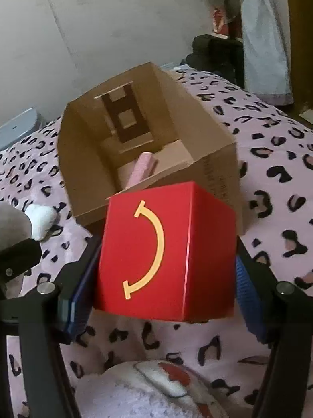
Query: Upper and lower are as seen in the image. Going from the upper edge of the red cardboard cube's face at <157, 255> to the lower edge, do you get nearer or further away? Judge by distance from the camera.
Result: nearer
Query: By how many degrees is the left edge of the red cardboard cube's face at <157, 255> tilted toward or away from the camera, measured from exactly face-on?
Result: away from the camera by 31°
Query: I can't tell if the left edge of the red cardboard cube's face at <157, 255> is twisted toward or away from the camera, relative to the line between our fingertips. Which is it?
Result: away from the camera
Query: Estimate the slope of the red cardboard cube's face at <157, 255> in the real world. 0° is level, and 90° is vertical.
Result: 19°
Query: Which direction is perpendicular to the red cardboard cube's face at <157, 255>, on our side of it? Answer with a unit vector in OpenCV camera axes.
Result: x=-0.51, y=-0.30, z=-0.81
